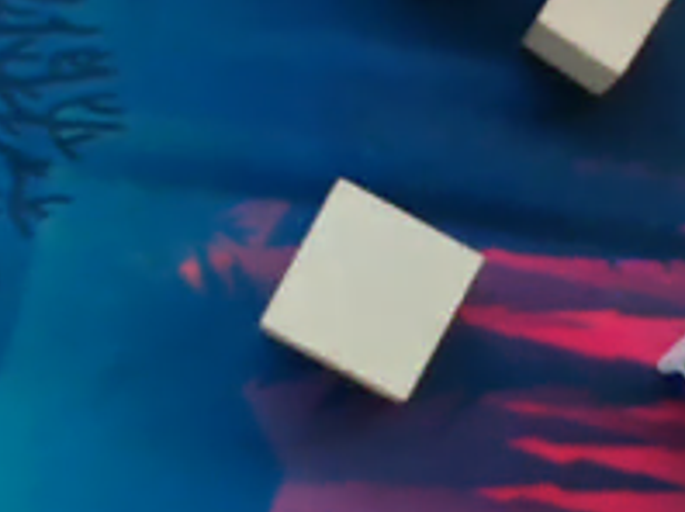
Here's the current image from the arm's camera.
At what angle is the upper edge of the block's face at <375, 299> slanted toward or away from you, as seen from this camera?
away from me by 4°

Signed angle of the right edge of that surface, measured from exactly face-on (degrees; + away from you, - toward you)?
3

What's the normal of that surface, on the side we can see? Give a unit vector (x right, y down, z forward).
x=0.04, y=-0.10, z=-0.99

